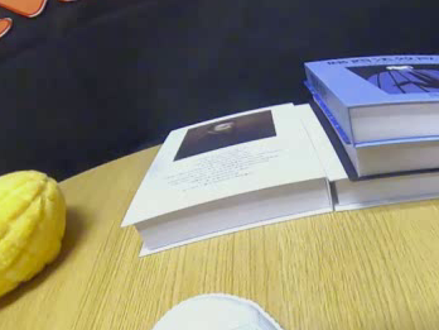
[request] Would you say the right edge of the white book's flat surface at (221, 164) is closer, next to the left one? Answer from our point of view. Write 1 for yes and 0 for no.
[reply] 1
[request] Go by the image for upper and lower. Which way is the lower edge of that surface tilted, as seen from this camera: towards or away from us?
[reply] Towards
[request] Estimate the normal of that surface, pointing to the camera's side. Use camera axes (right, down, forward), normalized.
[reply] (-0.32, -0.87, -0.38)
